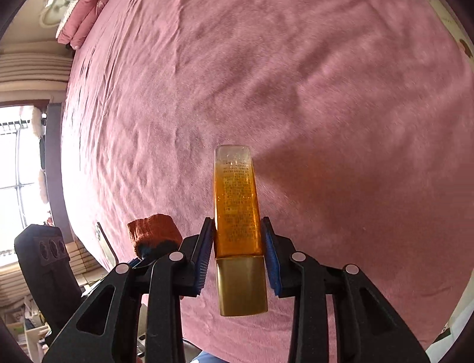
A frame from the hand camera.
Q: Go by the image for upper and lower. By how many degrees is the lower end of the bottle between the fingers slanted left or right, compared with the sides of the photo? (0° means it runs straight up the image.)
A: 4 deg right.
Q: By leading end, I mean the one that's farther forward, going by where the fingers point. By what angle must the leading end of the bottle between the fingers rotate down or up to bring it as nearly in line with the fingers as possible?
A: Turn it 43 deg down.
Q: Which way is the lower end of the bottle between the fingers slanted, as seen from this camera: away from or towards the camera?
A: Towards the camera.
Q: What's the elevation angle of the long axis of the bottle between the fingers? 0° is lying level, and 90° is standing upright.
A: 31 deg.
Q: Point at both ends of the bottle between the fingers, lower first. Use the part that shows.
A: (243, 315) and (232, 144)
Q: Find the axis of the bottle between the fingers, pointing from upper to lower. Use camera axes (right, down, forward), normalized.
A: [0.06, 0.85, -0.52]
